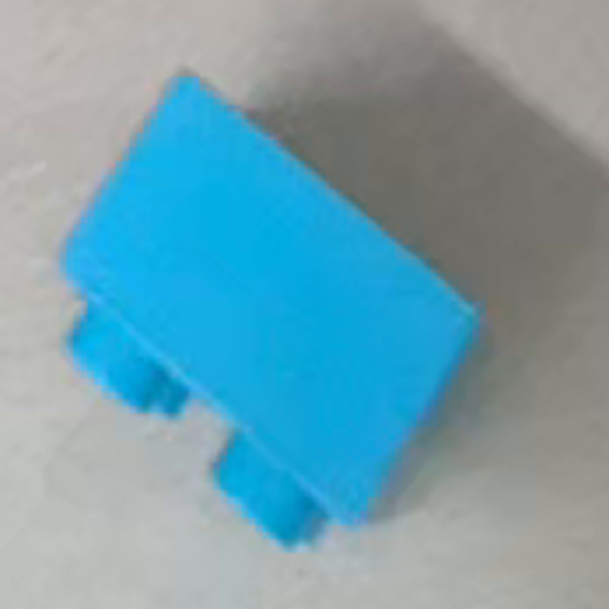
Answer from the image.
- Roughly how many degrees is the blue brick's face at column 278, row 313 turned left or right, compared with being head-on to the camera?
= 6° left
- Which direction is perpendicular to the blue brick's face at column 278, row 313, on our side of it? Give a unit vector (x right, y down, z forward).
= [-0.10, -0.08, -0.99]
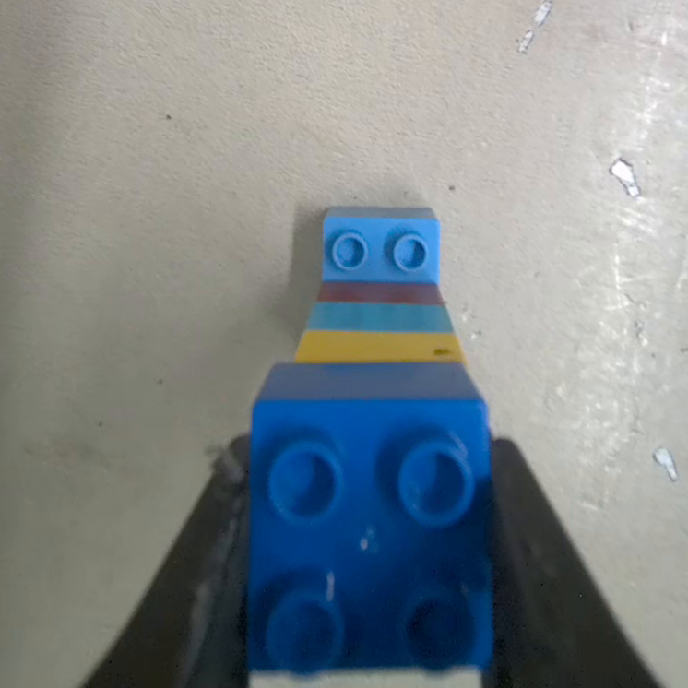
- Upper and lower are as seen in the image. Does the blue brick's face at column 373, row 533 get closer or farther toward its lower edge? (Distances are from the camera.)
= Farther
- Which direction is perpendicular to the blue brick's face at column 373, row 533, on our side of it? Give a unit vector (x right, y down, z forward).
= [0.00, 0.12, -0.99]
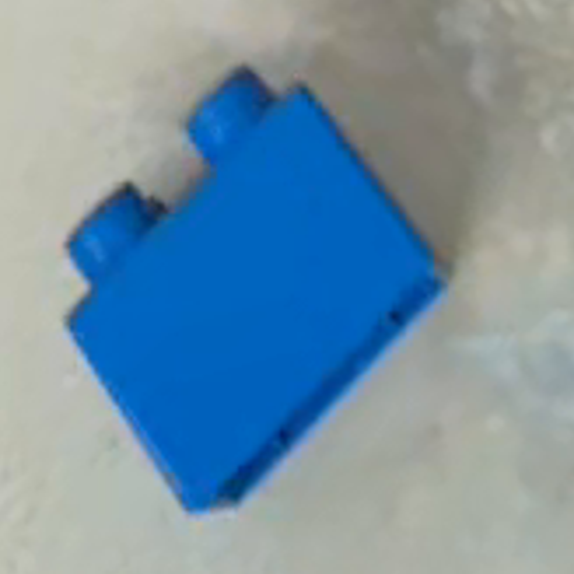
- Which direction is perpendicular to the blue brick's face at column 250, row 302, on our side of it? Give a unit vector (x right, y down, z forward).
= [-0.11, -0.05, -0.99]
